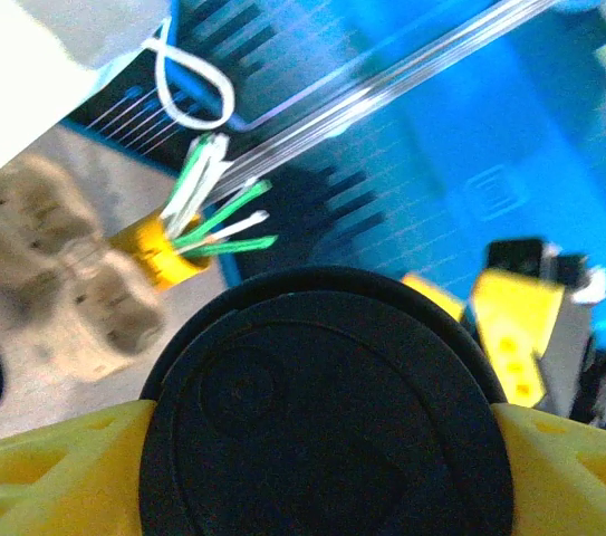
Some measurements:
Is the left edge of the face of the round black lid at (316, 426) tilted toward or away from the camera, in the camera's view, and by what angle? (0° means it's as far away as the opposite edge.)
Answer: 7° away from the camera
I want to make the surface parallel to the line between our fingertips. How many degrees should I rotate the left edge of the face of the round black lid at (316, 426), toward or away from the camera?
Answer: Turn it 6° toward the camera
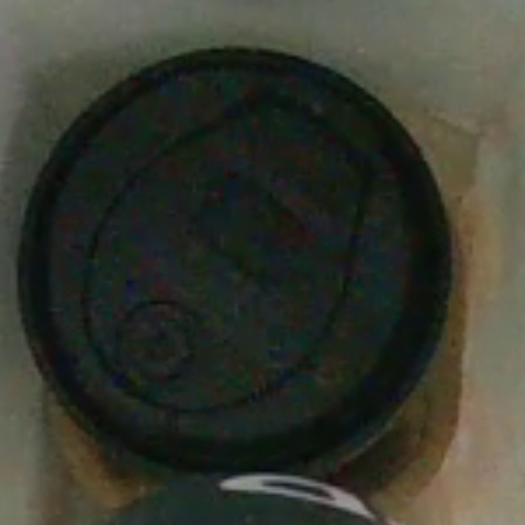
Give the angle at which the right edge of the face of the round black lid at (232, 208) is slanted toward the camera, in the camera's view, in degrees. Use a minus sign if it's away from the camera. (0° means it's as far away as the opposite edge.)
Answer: 3
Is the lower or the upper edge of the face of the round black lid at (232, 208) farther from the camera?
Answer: The upper edge
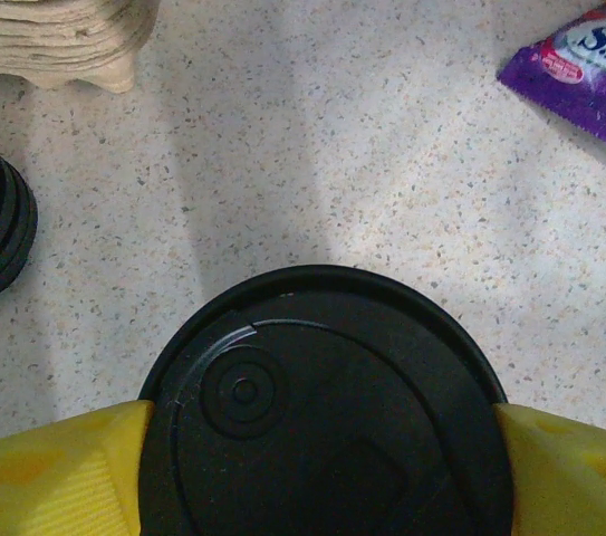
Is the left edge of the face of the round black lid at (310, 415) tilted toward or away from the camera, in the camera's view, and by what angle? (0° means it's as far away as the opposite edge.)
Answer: 4° away from the camera
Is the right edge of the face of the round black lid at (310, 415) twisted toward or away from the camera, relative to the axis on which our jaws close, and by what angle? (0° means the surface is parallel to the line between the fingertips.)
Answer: 3° toward the camera
